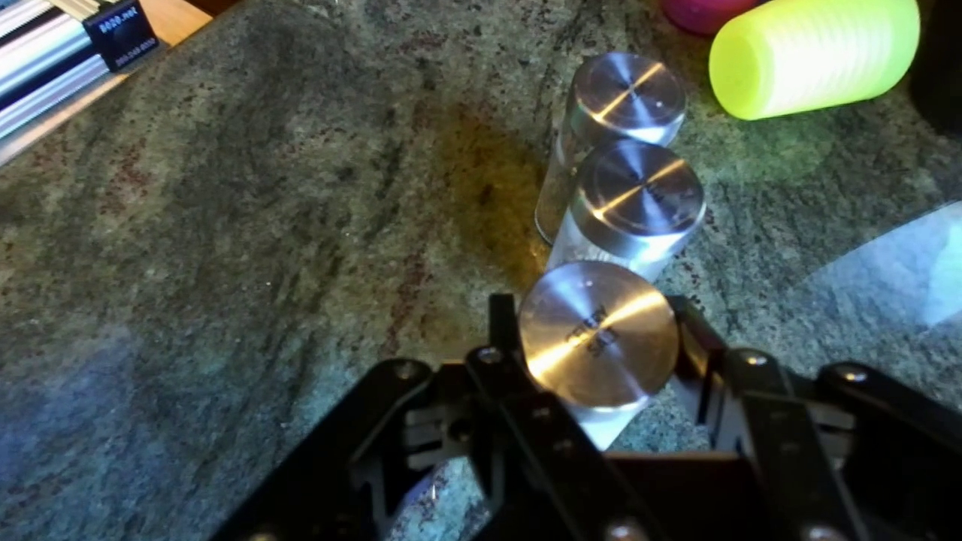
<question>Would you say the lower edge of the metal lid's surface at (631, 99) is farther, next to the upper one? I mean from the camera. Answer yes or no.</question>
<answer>no</answer>
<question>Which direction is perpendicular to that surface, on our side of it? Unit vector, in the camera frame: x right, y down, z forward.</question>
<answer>[0.01, -0.43, -0.90]</answer>
